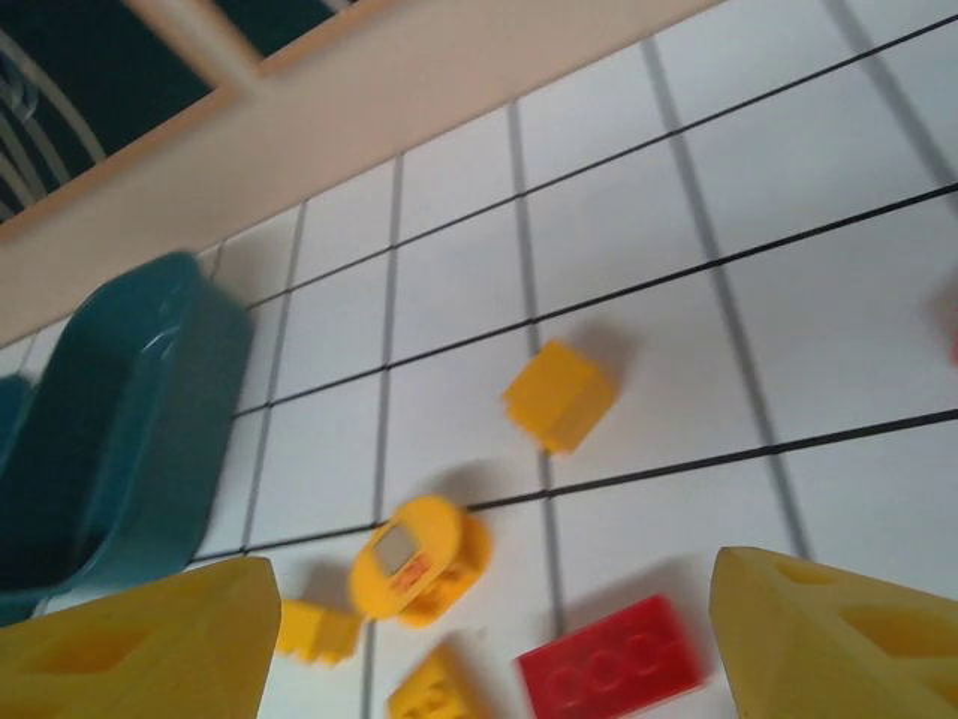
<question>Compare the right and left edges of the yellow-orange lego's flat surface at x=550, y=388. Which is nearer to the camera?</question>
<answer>The right edge</answer>
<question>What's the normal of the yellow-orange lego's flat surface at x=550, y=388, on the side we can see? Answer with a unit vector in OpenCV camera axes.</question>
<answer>(-0.45, -0.44, -0.78)</answer>
